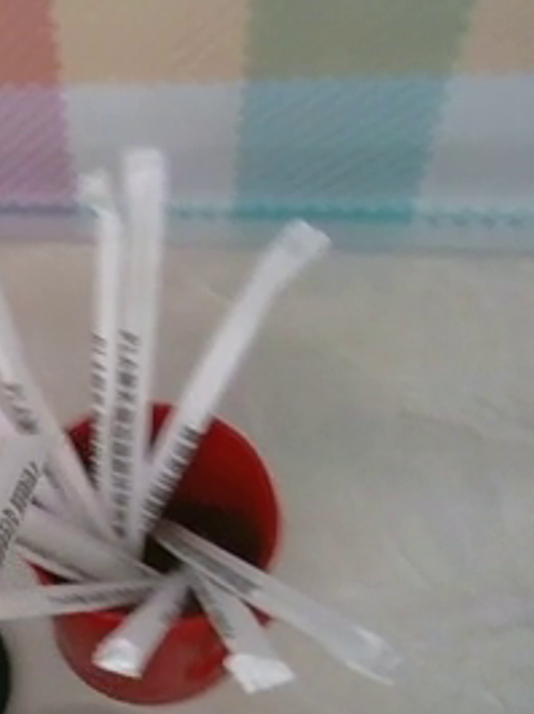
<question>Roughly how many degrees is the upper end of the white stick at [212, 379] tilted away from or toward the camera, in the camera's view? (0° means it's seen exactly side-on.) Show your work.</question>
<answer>Ends: upper [298, 220]; lower [134, 525]
Axis, lower to upper (right, down, forward): (0.42, -0.81, -0.42)
Result: 27 deg toward the camera</answer>
